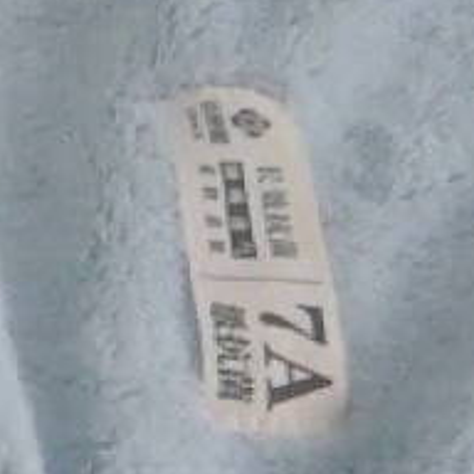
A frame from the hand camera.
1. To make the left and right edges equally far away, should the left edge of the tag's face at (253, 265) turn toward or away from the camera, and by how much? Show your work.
Normal (right, down, forward): [0.31, -0.49, -0.81]
Result: Turn it away from the camera by 22 degrees
